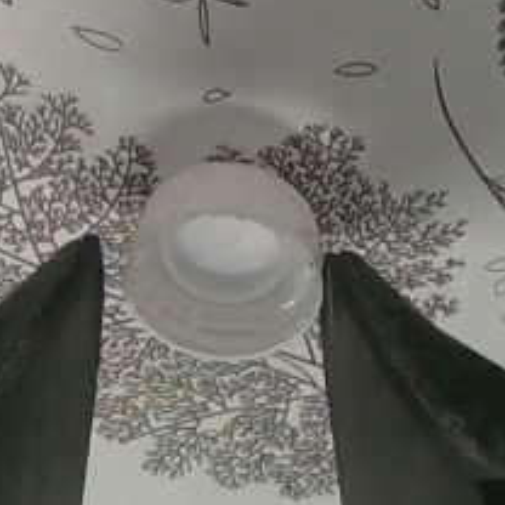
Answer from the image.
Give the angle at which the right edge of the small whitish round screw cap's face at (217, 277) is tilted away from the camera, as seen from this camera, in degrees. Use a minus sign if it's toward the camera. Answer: -4
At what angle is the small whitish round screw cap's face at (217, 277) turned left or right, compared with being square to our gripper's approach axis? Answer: Left by 5 deg.
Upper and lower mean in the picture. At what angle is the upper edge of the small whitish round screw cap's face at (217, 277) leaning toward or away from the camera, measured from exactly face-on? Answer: Toward by 14 deg.
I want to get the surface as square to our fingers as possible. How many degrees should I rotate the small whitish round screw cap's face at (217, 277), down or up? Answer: Turn it down by 44 deg.
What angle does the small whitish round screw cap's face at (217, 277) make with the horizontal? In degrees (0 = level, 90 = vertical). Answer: 28 deg.
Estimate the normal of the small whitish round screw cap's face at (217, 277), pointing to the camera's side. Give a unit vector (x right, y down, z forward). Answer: x=-0.03, y=0.21, z=-0.98
